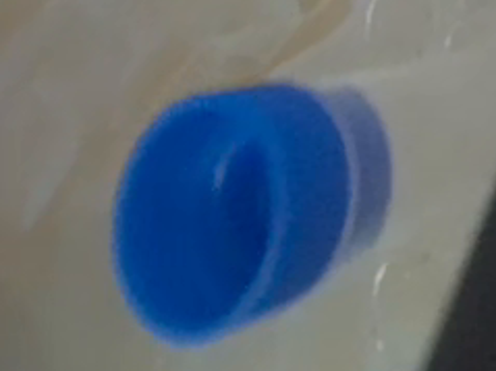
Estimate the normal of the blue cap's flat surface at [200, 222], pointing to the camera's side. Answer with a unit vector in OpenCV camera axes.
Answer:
x=-0.41, y=-0.04, z=-0.91
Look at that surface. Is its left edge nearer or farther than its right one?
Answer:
Farther
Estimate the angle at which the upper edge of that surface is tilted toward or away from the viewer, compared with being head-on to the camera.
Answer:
Away from the viewer by 2°
